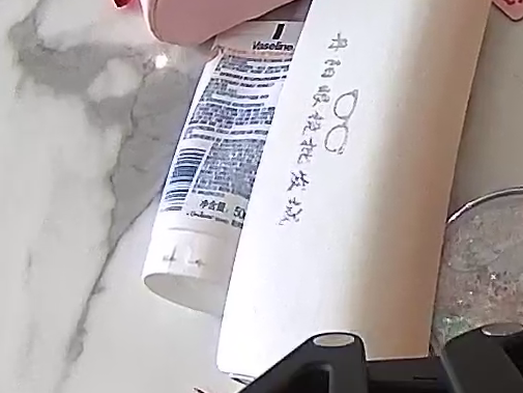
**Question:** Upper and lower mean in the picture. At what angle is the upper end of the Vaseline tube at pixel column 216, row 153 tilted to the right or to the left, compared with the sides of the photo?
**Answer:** 17° to the right

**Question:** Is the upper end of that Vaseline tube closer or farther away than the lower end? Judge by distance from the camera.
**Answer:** Farther away

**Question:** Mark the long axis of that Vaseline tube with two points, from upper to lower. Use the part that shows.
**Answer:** column 269, row 6 and column 176, row 304

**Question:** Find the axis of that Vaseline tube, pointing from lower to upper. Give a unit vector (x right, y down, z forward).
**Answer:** [0.22, -0.78, 0.58]

